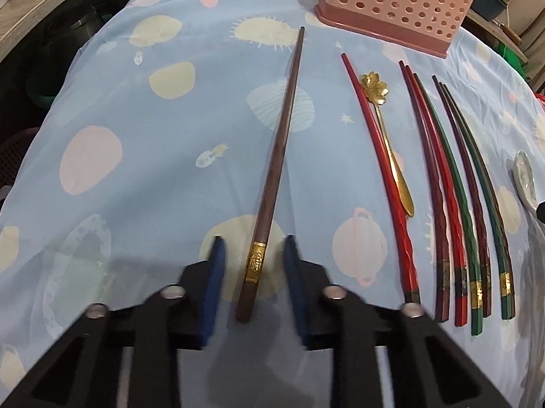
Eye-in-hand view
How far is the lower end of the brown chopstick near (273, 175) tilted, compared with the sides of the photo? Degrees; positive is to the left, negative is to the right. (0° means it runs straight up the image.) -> 11
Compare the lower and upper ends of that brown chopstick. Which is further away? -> upper
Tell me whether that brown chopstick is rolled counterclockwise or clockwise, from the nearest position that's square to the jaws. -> CW
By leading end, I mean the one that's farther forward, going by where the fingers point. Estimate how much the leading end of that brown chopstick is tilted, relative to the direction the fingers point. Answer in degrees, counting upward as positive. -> 46
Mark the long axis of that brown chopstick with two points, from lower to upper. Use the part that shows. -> (241, 322) and (301, 26)
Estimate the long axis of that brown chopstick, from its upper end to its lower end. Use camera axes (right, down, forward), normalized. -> (-0.18, 0.91, -0.38)
